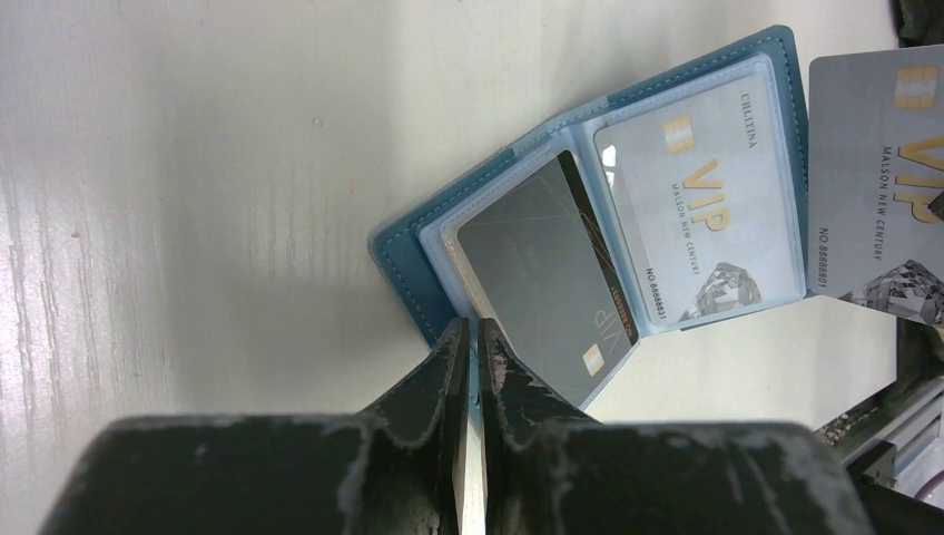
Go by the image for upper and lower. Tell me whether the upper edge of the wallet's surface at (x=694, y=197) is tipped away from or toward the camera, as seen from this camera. Toward the camera
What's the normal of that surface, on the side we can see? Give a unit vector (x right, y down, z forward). (-0.20, 0.47, -0.86)
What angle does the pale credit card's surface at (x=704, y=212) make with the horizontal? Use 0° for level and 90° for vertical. 51°
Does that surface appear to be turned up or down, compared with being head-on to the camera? Down
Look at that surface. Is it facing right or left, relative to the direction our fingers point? Left
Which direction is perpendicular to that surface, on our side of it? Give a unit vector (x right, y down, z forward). (-0.21, 0.47, -0.86)
